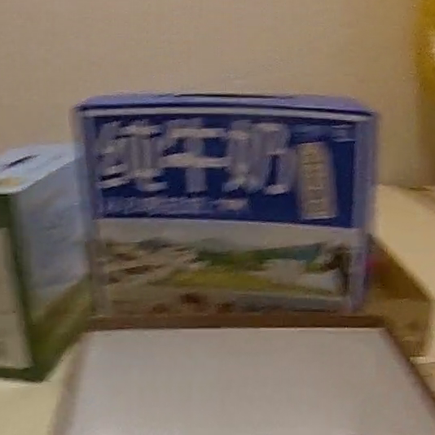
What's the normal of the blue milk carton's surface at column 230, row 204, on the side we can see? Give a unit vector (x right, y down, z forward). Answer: (-0.05, 0.26, -0.96)
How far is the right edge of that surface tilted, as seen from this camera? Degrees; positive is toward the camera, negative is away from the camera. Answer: 2
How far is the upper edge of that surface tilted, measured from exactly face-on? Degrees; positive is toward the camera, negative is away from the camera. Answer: 14
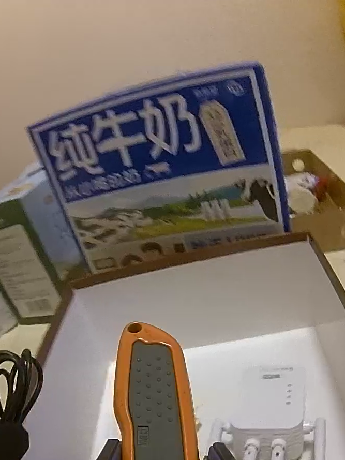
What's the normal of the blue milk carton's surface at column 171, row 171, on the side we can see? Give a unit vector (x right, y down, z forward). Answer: (-0.18, 0.43, -0.88)
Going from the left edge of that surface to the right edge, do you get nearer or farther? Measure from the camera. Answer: nearer
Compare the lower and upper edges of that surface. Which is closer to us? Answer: the upper edge
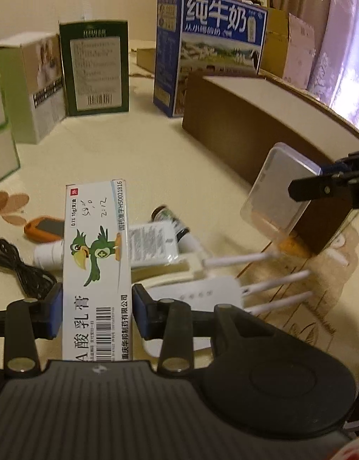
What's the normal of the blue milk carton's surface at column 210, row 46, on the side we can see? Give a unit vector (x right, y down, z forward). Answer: (0.41, 0.73, -0.55)
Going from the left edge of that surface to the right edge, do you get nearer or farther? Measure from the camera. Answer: farther
